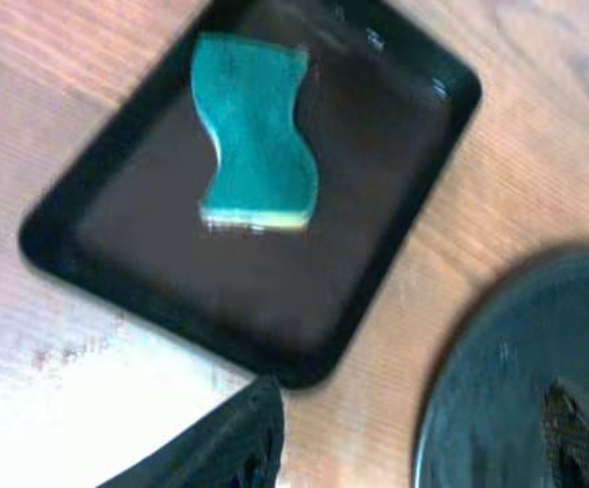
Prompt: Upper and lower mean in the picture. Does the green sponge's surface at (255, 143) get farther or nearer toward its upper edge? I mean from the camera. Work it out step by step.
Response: Normal (right, down, forward): (0.10, -0.09, -0.99)
Result: Farther.

